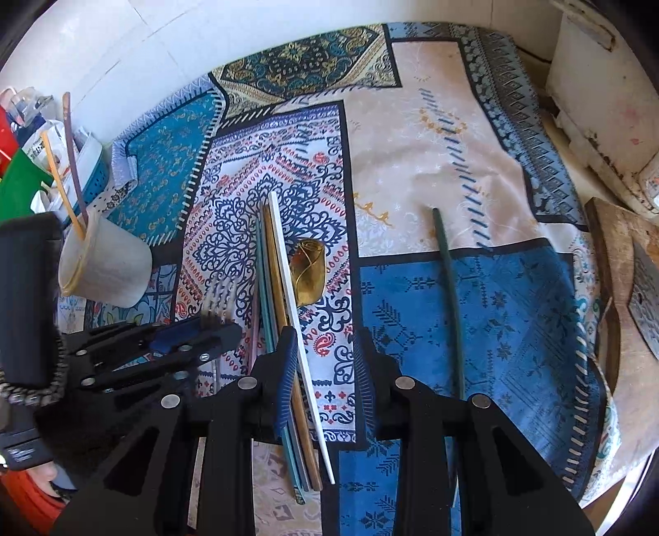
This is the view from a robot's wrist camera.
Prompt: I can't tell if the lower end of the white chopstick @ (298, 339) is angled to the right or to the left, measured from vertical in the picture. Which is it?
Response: To the right.

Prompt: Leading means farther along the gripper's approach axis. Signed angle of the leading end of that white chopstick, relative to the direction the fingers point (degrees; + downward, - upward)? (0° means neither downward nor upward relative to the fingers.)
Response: -60

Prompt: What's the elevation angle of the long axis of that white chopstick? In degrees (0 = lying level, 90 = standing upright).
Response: 5 degrees.

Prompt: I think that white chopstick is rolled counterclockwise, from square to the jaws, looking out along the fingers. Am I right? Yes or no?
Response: Yes.

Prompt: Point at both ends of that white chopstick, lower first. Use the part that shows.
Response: (333, 484) and (272, 191)

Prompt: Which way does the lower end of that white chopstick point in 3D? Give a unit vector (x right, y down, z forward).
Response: [0.22, 0.94, -0.26]

